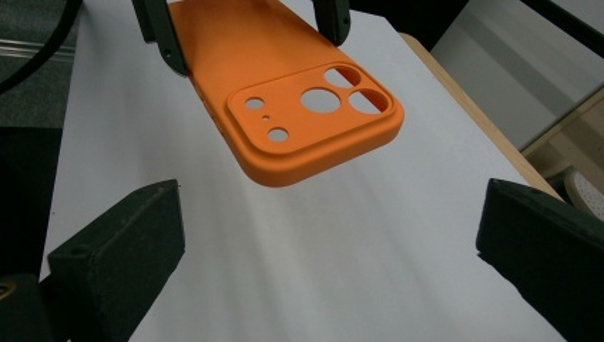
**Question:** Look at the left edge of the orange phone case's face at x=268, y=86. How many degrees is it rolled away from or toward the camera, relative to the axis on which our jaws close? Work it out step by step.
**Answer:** Normal (right, down, forward): (0.05, -0.64, -0.76)
Line between the fingertips: (1.00, 0.01, 0.01)
Result: 2° toward.

